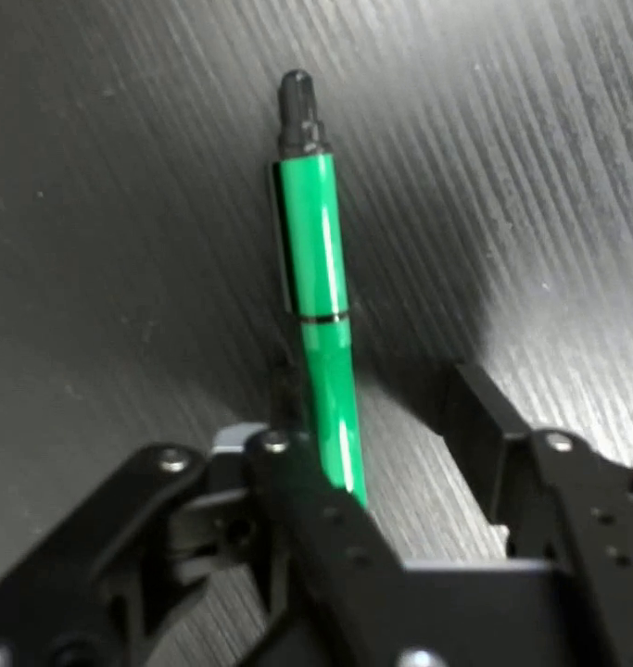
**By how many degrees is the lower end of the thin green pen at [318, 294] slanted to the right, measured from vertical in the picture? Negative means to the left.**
7

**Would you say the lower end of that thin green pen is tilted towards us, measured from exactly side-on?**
no

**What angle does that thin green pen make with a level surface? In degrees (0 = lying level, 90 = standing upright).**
3°

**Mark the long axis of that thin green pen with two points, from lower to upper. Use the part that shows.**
[345, 510] and [291, 71]

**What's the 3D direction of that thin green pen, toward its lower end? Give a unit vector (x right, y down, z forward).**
[0.12, 0.97, 0.21]

